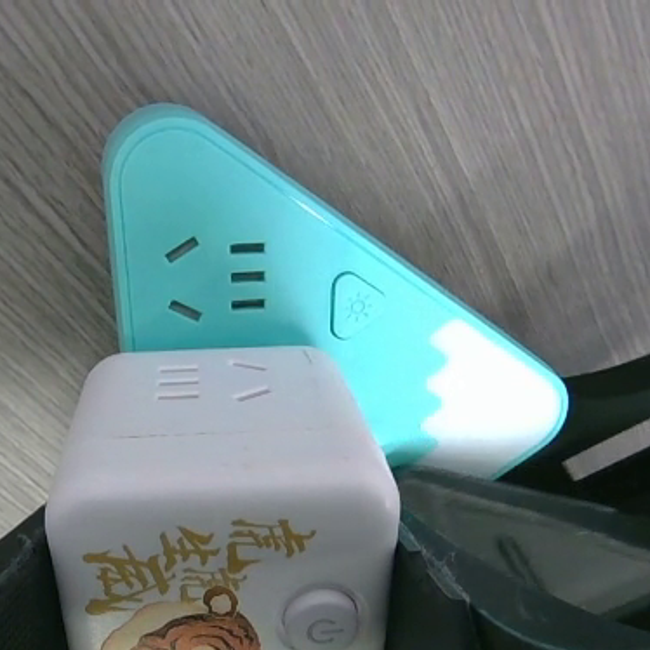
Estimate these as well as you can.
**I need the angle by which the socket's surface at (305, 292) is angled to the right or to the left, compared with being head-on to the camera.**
right by 11 degrees

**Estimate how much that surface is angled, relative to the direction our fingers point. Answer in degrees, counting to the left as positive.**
-6

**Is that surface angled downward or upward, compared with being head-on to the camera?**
down

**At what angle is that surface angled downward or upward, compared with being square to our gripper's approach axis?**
up by 24 degrees

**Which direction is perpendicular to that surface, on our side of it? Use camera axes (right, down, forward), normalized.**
(0.21, 0.31, -0.92)

